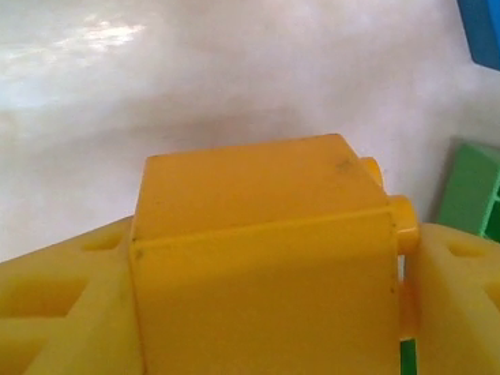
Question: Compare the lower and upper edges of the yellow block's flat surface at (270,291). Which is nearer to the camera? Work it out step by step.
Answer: Normal (right, down, forward): [0.05, 0.42, -0.90]
Result: The upper edge.

